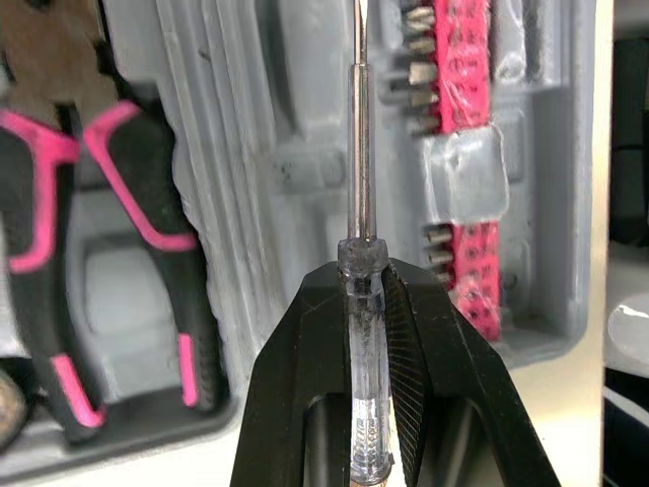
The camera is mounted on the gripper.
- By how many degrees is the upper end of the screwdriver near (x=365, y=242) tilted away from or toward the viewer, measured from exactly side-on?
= Toward by 7 deg
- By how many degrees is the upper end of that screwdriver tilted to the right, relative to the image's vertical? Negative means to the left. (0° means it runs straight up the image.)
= -2
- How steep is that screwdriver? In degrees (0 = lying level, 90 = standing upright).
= 7 deg
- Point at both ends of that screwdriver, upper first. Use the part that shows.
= (x=357, y=0) and (x=372, y=485)
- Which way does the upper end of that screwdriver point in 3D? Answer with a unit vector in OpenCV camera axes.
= x=-0.04, y=-1.00, z=-0.09
